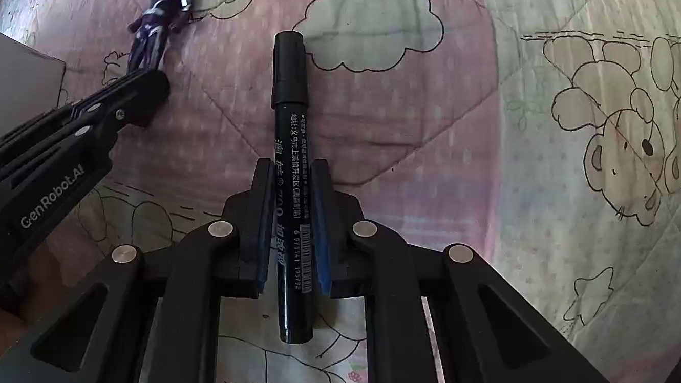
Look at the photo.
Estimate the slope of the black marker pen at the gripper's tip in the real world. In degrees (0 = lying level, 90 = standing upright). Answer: 3 degrees.
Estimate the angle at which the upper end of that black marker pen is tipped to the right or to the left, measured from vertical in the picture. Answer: 1 degree left.
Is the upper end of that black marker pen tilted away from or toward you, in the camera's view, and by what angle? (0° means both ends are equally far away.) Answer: 3 degrees away.
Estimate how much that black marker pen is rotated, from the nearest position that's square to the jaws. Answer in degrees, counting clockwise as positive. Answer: -1
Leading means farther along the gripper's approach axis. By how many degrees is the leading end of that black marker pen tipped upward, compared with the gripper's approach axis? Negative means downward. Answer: 54
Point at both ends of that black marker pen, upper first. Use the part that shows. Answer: (289, 31) and (295, 343)
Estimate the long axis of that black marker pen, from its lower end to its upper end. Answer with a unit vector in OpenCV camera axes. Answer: x=-0.05, y=-1.00, z=0.02
